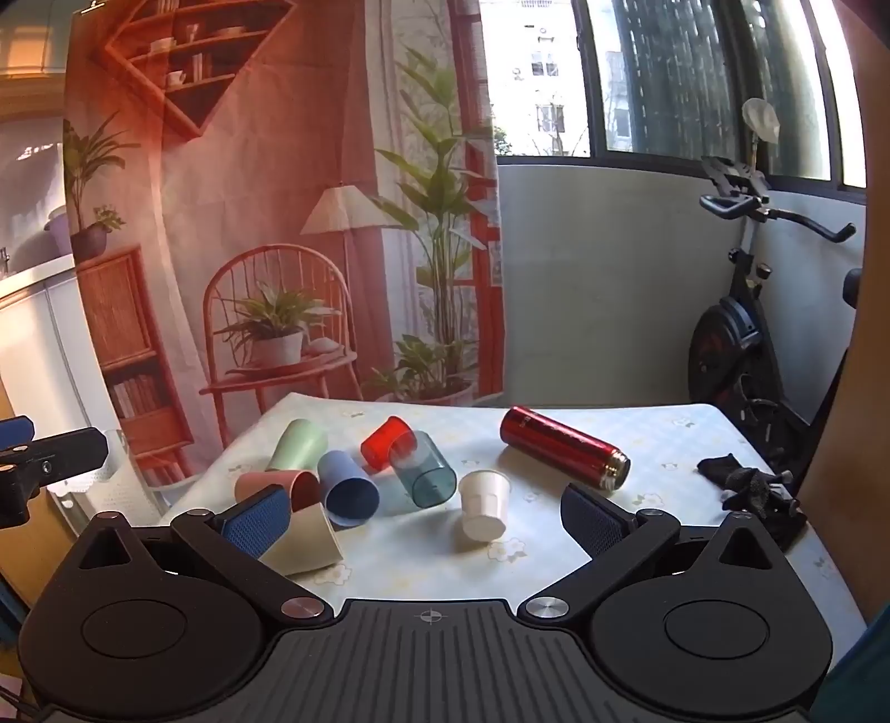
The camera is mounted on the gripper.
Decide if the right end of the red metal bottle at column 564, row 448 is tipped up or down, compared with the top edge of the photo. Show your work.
Ends: right column 626, row 477; left column 503, row 419
Result: down

